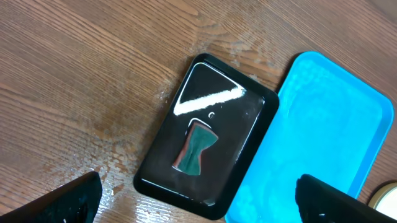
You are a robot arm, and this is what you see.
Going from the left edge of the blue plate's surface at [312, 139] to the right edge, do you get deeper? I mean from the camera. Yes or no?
Yes
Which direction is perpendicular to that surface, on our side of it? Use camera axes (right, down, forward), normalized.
x=0.20, y=0.07, z=-0.98
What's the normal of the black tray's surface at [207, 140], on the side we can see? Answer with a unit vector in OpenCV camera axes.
x=0.20, y=0.07, z=-0.98
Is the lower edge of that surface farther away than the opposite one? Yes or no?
Yes
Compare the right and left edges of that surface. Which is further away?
Right
